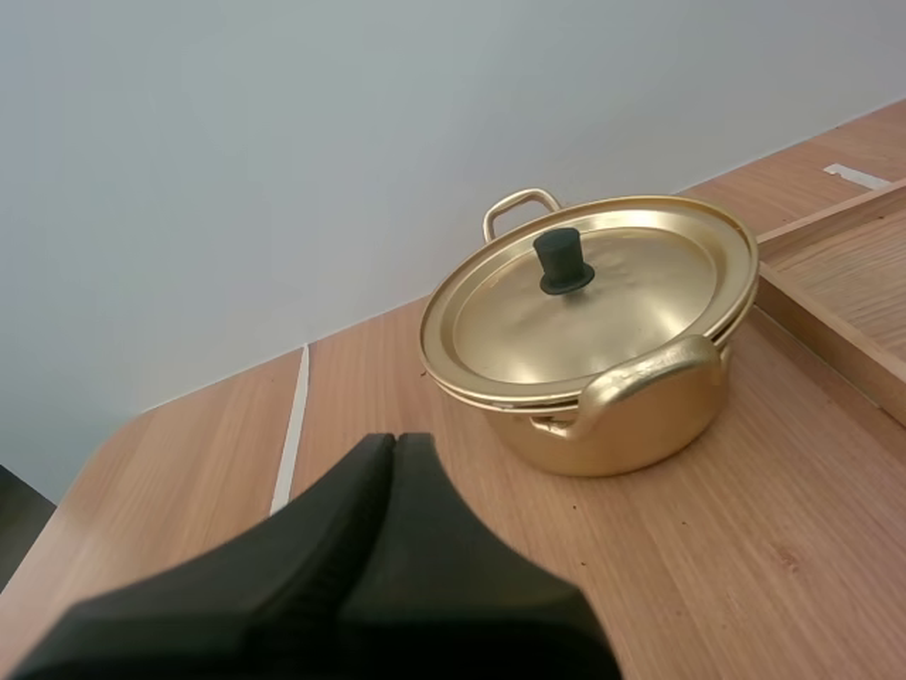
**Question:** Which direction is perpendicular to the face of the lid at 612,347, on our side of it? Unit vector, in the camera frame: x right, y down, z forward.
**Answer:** x=-0.40, y=-0.76, z=-0.50

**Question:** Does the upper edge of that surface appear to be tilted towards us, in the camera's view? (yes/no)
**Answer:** no

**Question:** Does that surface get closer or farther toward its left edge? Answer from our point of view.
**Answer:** farther

